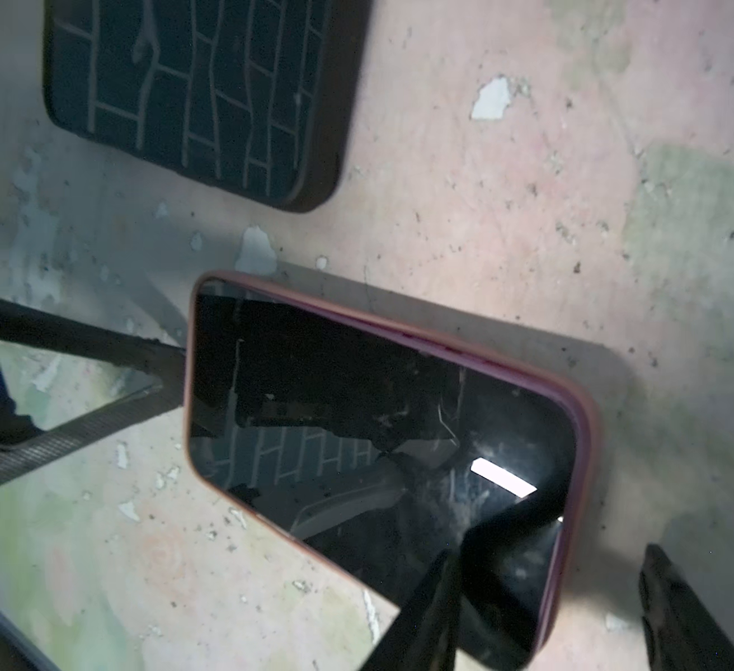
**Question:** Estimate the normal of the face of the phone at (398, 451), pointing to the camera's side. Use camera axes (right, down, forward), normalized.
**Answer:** x=-0.70, y=0.04, z=-0.72

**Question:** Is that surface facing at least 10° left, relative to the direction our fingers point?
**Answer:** Yes.

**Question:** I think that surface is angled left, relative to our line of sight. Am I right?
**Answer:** Yes.

